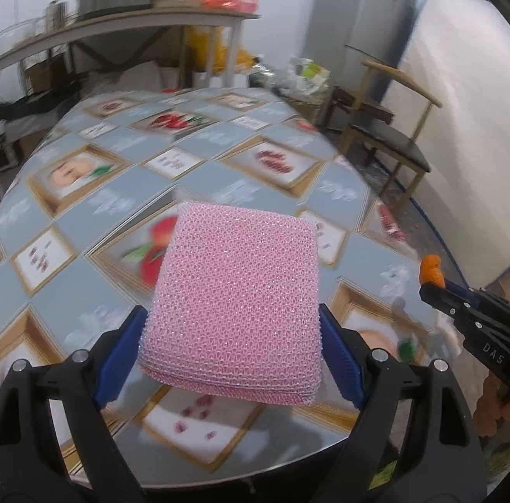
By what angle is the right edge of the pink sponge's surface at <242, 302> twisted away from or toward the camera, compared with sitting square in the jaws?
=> away by 2 deg
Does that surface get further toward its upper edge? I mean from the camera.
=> yes
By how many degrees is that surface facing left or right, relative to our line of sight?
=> right by 5 deg
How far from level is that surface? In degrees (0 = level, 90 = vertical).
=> 8 deg
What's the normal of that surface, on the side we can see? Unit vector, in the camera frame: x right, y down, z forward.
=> x=0.13, y=-0.50, z=-0.86
